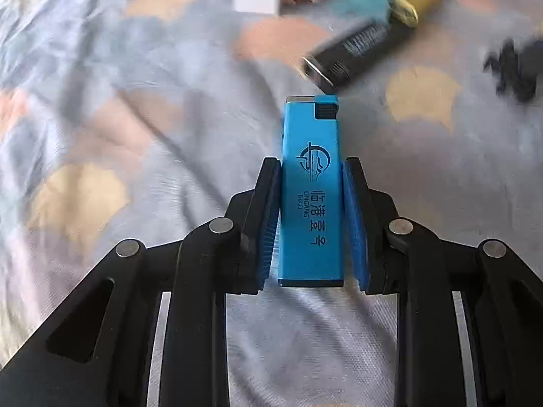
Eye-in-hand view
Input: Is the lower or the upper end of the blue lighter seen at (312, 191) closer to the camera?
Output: The lower end
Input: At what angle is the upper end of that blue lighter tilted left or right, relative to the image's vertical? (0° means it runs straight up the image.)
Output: Right by 1 deg
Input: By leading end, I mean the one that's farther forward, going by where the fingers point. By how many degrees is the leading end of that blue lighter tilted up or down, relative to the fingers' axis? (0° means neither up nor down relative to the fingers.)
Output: Up by 37 deg
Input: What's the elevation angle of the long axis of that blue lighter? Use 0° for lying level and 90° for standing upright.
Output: 1 deg
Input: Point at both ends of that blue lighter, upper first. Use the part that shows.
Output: (313, 94) and (310, 287)
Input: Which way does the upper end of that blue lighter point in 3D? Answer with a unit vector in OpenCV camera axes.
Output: x=0.08, y=-0.96, z=0.27
